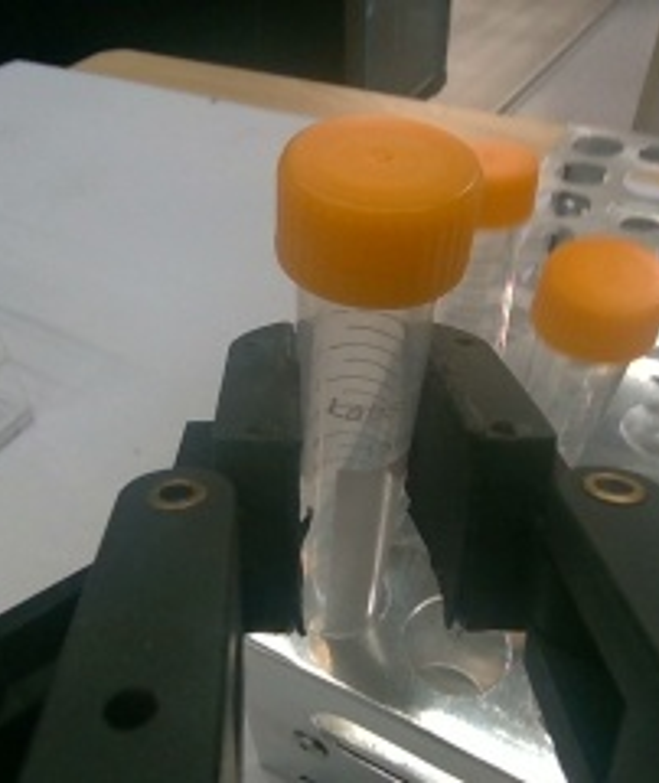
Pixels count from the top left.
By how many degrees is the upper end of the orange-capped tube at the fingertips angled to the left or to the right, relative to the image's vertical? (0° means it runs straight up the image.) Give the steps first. Ends: upper (388, 116); lower (334, 637)
Result: To the right by 6°
